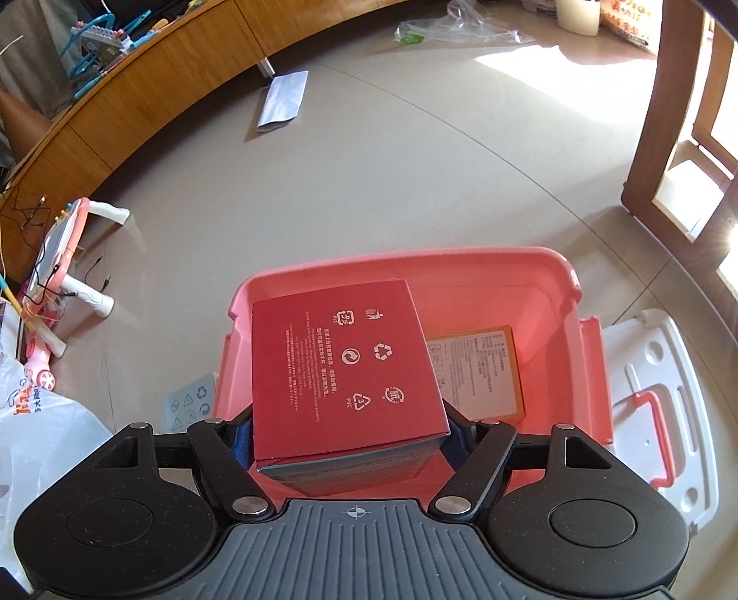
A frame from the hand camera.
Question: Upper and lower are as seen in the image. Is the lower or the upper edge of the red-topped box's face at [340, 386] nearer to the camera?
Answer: The lower edge

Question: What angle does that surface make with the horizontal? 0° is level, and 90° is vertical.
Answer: 13°

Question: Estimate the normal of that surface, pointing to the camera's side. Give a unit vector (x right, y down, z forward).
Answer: (-0.04, -0.49, -0.87)

